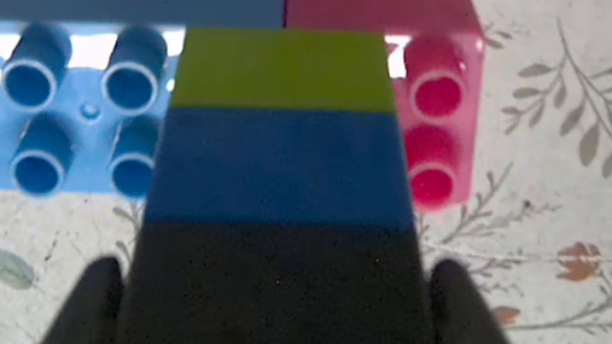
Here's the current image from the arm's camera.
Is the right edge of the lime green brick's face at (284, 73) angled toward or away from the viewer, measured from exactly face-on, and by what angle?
away from the viewer by 3 deg
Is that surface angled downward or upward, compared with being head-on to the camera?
upward
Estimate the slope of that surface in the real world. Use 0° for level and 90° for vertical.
90 deg
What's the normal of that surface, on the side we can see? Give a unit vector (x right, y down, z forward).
x=0.05, y=-0.76, z=-0.64
